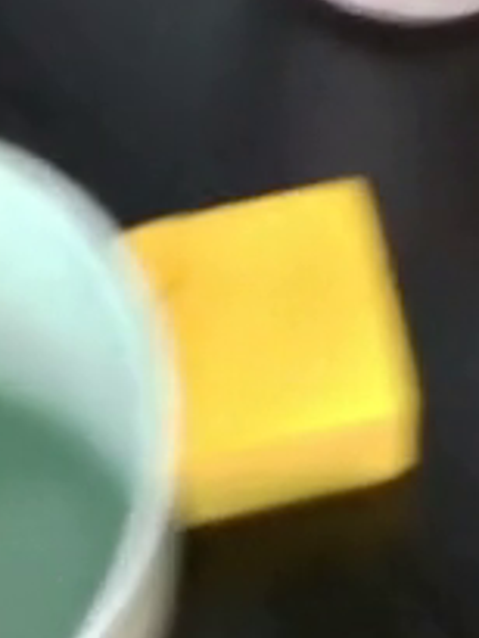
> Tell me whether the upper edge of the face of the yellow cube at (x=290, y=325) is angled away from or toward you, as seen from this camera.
Away from me.
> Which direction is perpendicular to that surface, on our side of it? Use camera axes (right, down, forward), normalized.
[-0.13, -0.41, -0.90]
